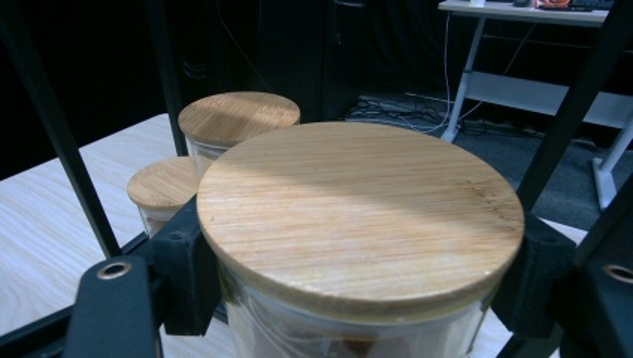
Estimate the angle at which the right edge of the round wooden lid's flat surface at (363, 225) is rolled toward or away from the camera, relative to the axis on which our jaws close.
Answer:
1 degree away
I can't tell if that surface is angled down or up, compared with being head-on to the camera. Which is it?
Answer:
up
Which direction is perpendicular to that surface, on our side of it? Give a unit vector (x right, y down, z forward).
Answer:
[0.02, -0.83, -0.55]
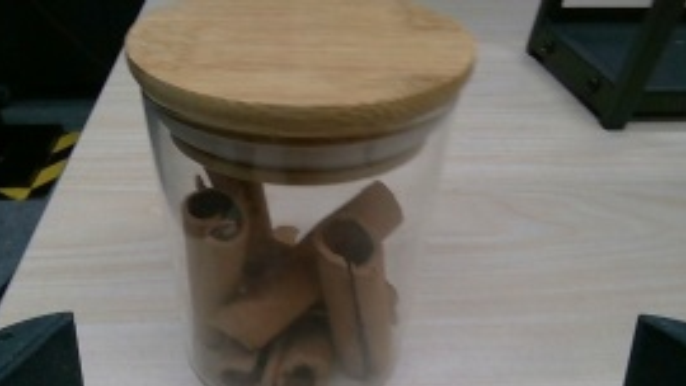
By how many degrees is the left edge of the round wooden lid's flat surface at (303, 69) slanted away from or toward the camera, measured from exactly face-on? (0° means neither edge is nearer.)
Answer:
3 degrees toward
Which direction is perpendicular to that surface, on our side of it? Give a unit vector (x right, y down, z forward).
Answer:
[0.06, -0.83, -0.56]
